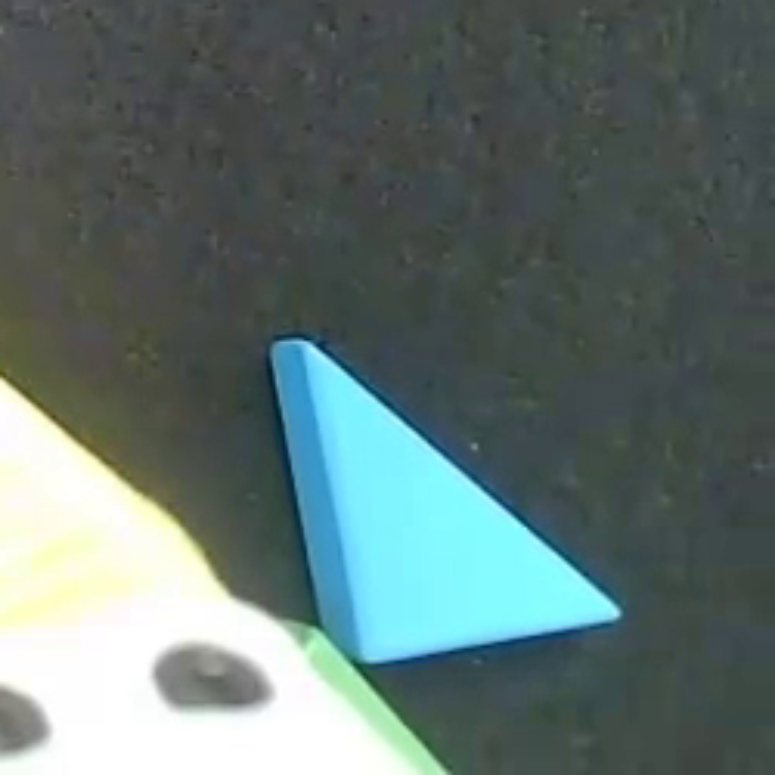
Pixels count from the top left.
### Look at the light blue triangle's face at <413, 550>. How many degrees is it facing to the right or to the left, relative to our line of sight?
Right by 35°

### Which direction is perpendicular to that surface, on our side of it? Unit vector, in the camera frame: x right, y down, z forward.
(0.56, -0.05, -0.83)

